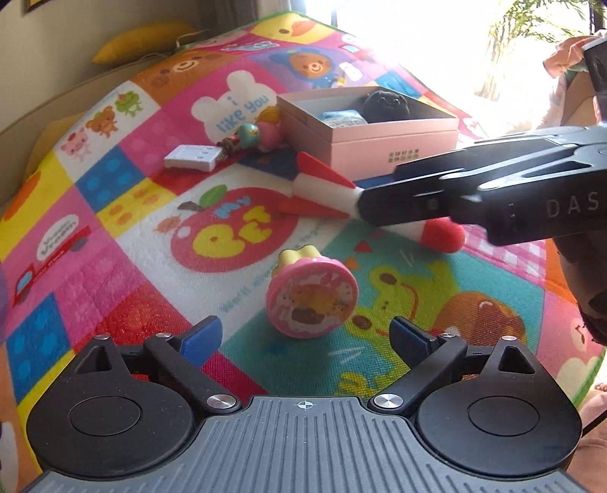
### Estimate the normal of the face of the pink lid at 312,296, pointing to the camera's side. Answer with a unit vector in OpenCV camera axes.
(0.12, 0.43, -0.89)

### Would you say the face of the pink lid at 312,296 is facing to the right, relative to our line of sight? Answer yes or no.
yes

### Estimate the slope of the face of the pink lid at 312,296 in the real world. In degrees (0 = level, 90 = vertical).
73 deg

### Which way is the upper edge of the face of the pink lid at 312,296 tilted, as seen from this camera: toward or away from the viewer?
toward

